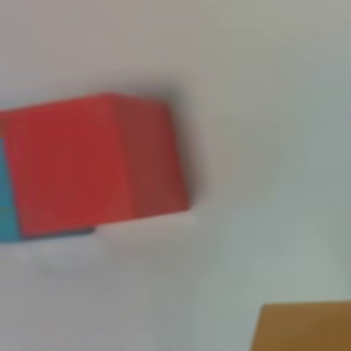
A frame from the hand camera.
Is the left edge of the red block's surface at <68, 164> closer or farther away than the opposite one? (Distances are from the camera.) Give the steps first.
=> Normal (right, down, forward): [-0.41, 0.01, -0.91]
Result: farther away
